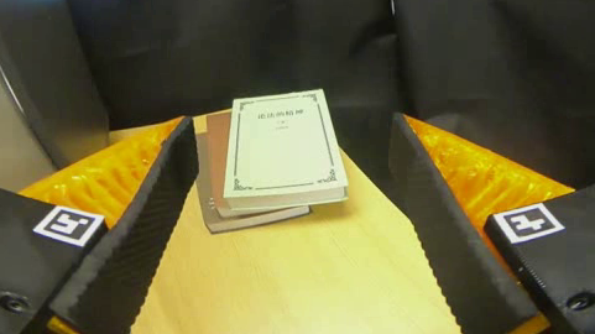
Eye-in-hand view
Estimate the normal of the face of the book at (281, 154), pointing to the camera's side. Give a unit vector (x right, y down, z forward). (-0.22, -0.65, -0.73)
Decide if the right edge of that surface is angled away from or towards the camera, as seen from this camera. Towards the camera
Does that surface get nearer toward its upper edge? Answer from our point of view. No
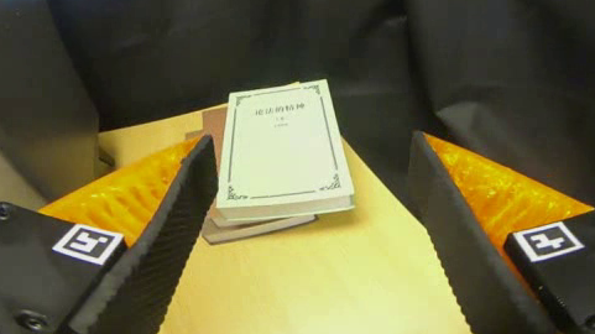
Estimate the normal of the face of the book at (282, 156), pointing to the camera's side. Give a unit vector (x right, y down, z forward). (-0.26, -0.61, -0.74)
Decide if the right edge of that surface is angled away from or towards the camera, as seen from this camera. Towards the camera
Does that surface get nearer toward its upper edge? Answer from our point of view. No
